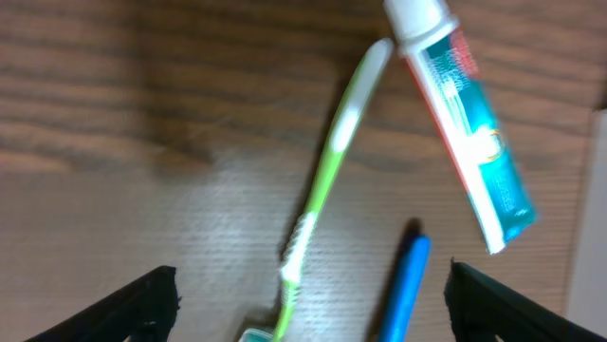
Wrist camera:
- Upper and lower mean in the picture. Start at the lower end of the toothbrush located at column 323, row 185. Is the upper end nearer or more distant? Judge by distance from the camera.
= Nearer
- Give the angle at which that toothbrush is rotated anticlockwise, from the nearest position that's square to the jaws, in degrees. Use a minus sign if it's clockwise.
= -19
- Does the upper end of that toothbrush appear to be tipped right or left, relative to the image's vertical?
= Right
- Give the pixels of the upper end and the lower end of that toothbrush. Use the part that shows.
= column 377, row 35 and column 267, row 338
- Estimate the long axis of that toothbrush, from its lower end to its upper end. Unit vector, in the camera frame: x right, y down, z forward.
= x=0.32, y=-0.92, z=-0.22
